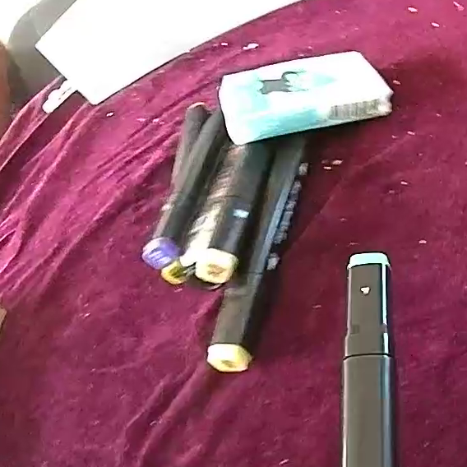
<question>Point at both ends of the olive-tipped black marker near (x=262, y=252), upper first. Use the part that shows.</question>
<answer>(x=302, y=134) and (x=228, y=372)</answer>
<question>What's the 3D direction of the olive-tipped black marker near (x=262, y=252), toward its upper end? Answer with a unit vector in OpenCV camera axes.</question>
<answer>(0.27, -0.79, 0.56)</answer>
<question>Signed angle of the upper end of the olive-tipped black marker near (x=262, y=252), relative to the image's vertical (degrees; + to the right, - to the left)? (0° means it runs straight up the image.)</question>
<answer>17</answer>
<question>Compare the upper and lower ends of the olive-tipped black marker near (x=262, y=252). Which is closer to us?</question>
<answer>The lower end.</answer>
